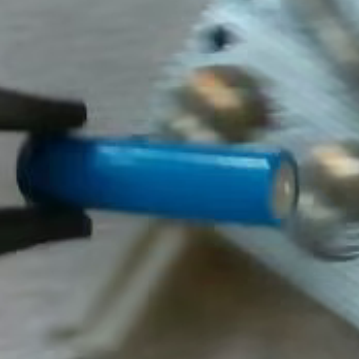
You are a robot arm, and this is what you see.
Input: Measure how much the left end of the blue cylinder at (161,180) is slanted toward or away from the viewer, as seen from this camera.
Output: Away by 23 deg
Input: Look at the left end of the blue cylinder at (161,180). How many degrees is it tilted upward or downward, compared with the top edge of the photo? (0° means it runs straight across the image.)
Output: Up by 7 deg
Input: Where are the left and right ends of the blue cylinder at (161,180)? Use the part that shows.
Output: (17,164) and (296,196)
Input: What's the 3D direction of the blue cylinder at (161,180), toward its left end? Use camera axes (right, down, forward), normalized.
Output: [-0.92, -0.10, 0.38]
